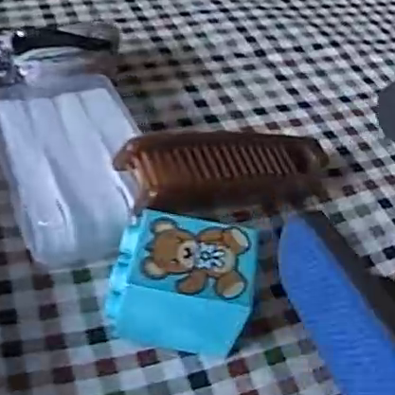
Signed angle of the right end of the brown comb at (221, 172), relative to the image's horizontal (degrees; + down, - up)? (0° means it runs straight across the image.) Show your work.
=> Ends: right (328, 173); left (113, 168)
Result: 1
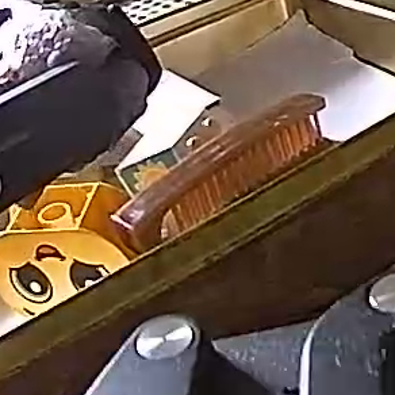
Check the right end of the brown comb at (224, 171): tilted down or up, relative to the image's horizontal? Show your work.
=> Ends: right (327, 105); left (123, 236)
Result: Up
